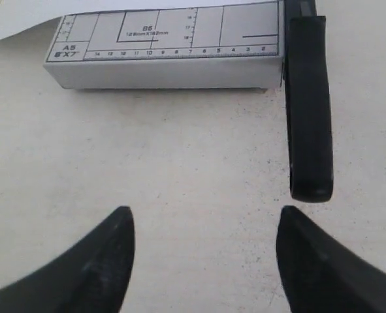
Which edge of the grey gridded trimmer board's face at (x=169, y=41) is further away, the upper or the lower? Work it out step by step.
Normal (right, down, forward): [-0.20, -0.43, -0.88]
Result: The upper edge.

